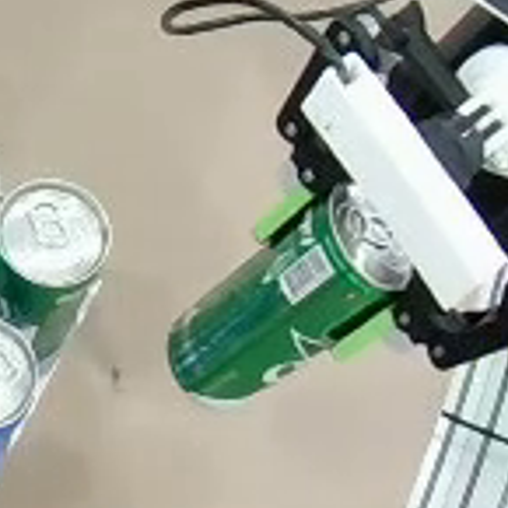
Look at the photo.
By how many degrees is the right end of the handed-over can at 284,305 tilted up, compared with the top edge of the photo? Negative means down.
37
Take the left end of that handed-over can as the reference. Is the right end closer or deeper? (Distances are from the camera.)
Closer
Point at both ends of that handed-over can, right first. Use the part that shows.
387,226 and 178,382
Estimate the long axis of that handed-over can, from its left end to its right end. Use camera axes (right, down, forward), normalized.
[0.56, -0.45, -0.69]
